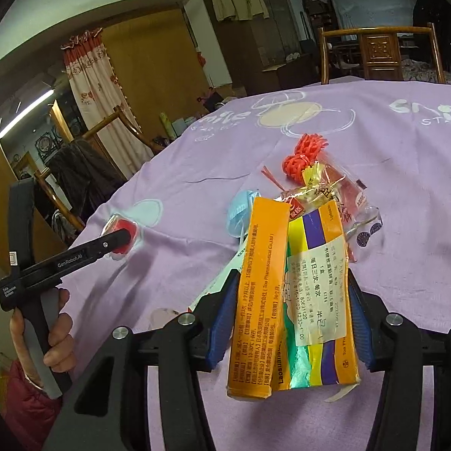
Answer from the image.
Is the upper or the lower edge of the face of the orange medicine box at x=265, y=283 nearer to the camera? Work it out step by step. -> Normal (right, down, forward): x=-0.13, y=-0.47, z=-0.87
Result: the lower edge
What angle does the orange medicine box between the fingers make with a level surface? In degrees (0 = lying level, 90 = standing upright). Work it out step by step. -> Ends: upper x=272, y=198; lower x=250, y=399
Axis, lower to upper (right, down, forward): x=0.21, y=-0.88, z=0.44
Up: x=-0.42, y=-0.68, z=-0.60
Result: 14°
